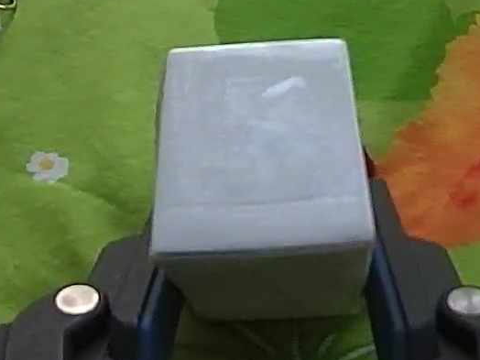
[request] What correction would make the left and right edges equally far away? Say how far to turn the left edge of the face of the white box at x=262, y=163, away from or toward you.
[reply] Turn it 5° toward me.
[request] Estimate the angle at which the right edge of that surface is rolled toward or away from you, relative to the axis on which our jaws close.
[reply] 3° toward me.
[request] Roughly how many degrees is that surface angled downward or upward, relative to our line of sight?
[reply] 25° upward.
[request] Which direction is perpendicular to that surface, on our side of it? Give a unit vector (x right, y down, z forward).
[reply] [-0.11, -0.40, -0.91]
